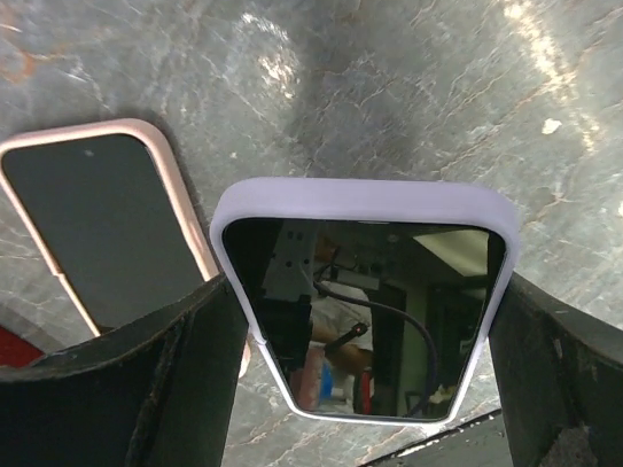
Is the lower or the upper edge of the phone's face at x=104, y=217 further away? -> lower
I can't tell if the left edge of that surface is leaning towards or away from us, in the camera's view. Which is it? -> away
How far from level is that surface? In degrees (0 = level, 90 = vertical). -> 1°
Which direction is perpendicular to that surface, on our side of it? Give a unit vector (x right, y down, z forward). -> (-0.15, 0.53, -0.83)
